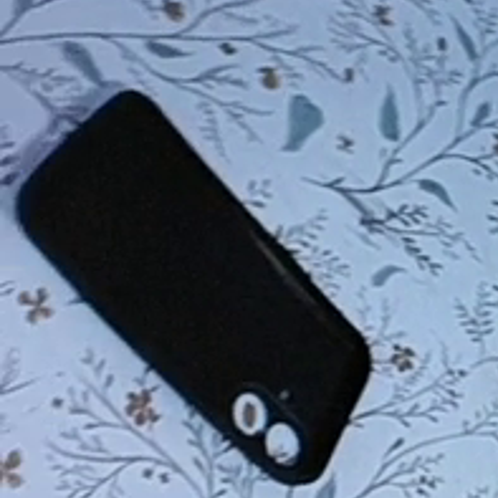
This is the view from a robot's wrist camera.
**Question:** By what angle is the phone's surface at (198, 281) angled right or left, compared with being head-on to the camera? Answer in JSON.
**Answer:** {"direction": "right", "degrees": 29}

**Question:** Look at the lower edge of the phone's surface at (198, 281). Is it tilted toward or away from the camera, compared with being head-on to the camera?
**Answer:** toward

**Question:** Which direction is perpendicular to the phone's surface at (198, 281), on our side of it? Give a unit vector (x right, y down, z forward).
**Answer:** [0.52, -0.22, -0.83]

